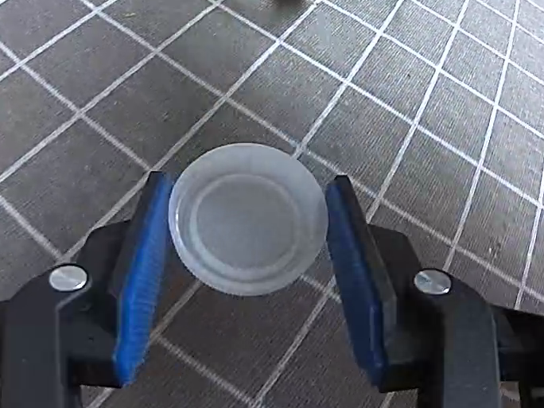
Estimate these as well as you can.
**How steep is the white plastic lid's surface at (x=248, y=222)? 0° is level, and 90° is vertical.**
15 deg.

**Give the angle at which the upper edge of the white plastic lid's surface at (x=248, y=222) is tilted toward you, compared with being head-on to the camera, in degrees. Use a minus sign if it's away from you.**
-13

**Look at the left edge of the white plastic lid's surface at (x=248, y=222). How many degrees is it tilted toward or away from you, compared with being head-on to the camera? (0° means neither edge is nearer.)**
Toward me by 3 deg.

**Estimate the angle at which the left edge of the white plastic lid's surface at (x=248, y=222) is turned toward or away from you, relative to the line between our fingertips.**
Toward me by 2 deg.

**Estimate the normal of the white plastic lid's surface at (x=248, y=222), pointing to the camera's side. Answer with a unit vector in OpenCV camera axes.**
(0.09, -0.26, -0.96)

